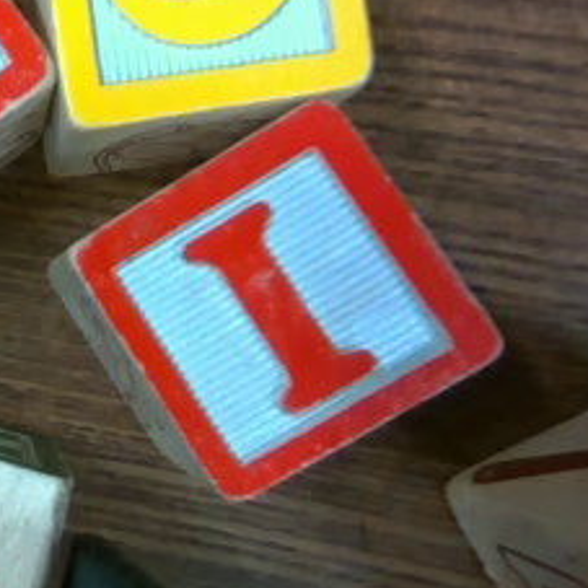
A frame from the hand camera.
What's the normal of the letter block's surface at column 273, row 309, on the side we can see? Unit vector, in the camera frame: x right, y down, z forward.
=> [0.32, -0.03, -0.95]
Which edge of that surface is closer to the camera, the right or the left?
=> left
